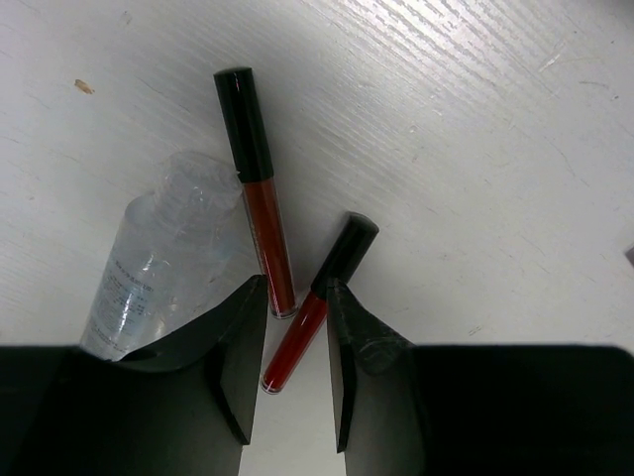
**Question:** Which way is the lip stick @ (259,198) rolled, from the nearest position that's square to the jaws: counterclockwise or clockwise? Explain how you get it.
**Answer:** Ends: upper (230,69); lower (287,317)
Axis, lower to upper (right, down, forward): x=-0.14, y=-0.86, z=-0.49
Fingers: x=0.00, y=-0.77, z=0.64
Result: Counterclockwise.

